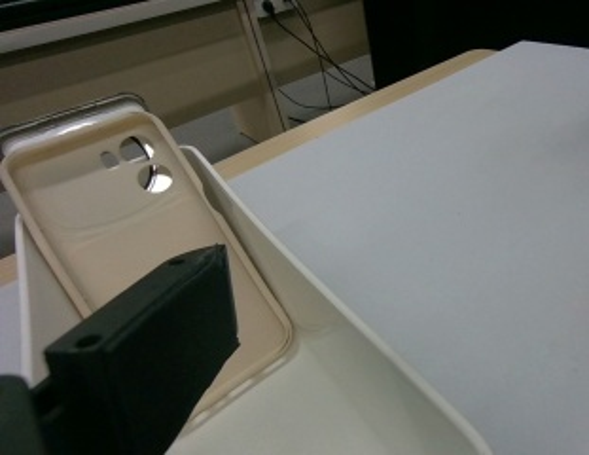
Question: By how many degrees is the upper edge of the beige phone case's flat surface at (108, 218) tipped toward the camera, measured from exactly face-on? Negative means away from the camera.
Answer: -19

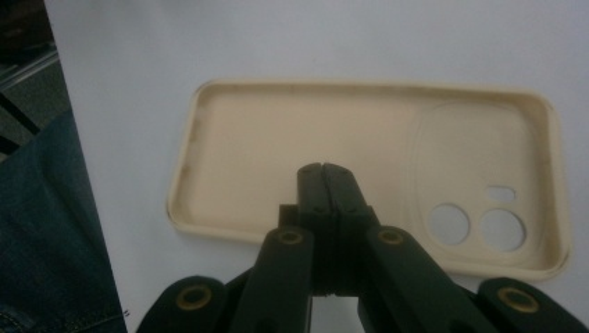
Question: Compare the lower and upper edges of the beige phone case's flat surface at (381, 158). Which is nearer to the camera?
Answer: Lower

